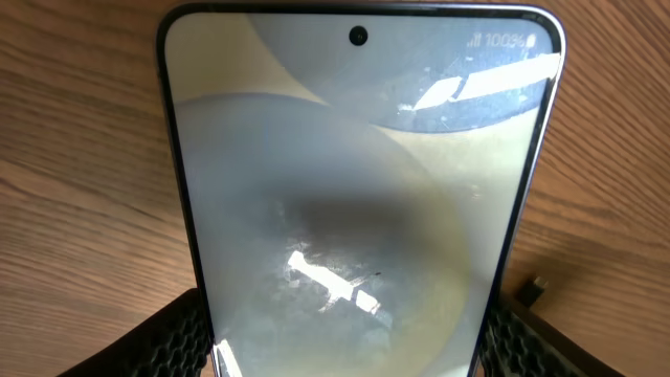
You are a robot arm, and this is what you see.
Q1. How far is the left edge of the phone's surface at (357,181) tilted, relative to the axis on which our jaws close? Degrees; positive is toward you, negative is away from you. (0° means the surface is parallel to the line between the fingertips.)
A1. -3

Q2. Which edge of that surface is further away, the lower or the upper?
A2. lower

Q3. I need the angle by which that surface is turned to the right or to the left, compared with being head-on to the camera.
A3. 0 deg

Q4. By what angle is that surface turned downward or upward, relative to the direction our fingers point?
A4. 2 deg up

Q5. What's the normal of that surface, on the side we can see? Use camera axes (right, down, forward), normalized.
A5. x=-0.05, y=0.40, z=-0.91

